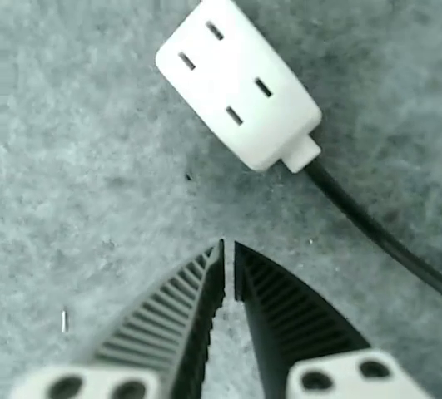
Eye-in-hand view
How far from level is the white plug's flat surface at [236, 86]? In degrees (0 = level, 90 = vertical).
3 degrees

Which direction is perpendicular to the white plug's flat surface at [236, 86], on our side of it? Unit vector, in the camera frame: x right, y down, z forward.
[-0.23, 0.17, -0.96]

